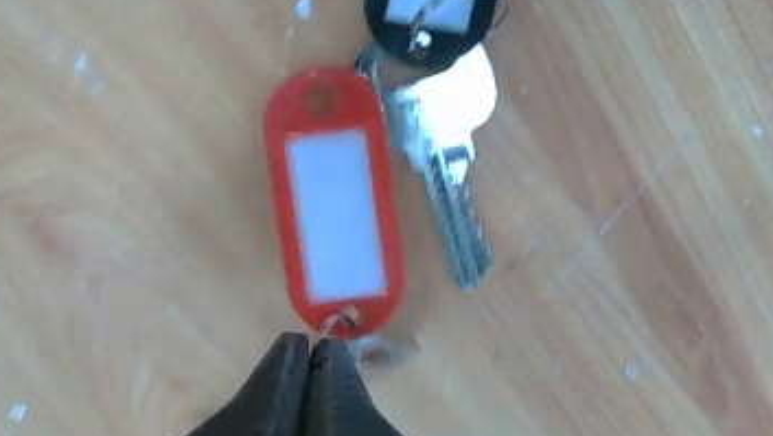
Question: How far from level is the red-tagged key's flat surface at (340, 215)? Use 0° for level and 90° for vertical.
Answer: 6 degrees

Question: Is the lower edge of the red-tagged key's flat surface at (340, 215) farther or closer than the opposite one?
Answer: farther

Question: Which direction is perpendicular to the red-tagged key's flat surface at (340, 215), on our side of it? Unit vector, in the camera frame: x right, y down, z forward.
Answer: (0.07, 0.32, -0.95)

